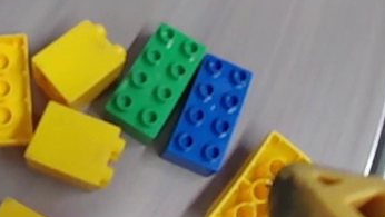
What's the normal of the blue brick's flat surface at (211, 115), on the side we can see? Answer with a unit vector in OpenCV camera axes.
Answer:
(0.26, -0.30, -0.92)
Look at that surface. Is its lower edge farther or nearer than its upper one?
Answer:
Nearer.
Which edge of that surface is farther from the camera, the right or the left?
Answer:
Right.
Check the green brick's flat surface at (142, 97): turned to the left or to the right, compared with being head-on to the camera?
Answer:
Right.
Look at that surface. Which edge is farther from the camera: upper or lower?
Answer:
Upper.
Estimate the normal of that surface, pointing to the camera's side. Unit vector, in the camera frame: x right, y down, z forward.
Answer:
(0.25, -0.29, -0.92)
